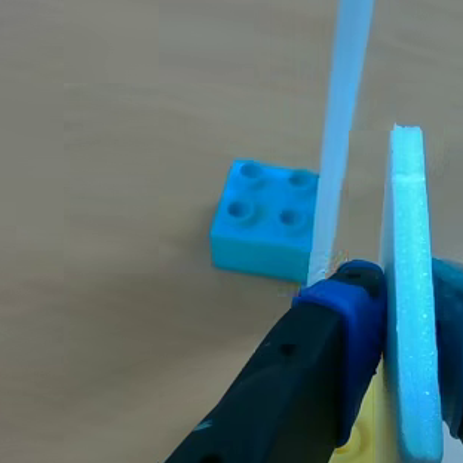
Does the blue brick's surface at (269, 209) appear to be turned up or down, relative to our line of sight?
Up
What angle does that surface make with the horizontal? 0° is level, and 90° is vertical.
5 degrees
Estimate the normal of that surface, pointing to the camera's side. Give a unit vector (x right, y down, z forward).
[-0.07, -0.51, -0.85]
